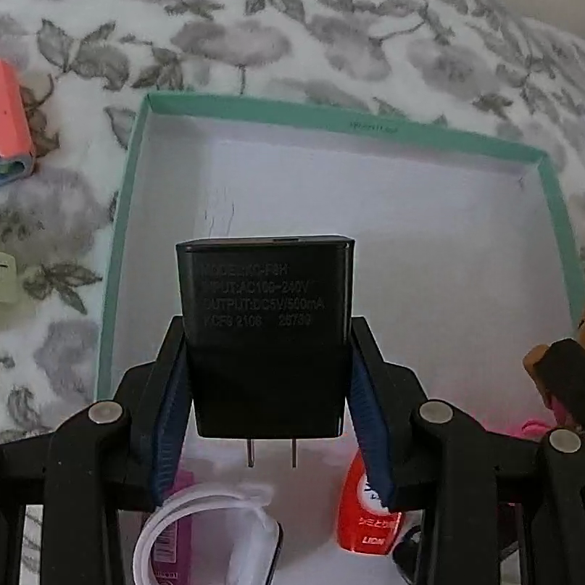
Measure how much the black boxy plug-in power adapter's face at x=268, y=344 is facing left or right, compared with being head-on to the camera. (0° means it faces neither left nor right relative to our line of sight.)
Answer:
0 degrees
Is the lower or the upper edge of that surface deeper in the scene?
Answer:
the lower edge
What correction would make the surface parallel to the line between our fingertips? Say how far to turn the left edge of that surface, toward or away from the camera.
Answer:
turn it 1 degree toward the camera
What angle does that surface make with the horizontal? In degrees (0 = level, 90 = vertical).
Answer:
31 degrees
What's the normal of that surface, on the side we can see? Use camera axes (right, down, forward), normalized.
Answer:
[0.05, 0.23, -0.97]
